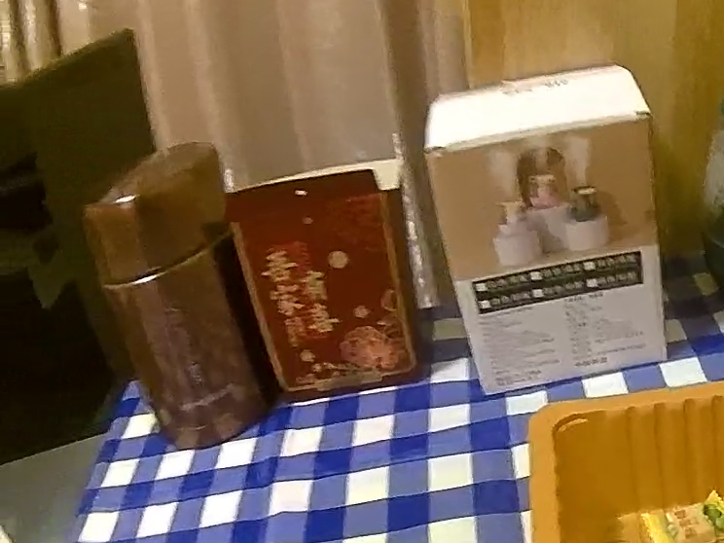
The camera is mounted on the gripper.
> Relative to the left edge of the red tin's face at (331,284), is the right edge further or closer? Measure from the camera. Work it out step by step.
Normal (right, down, forward): (-0.11, 0.44, -0.89)
Result: closer
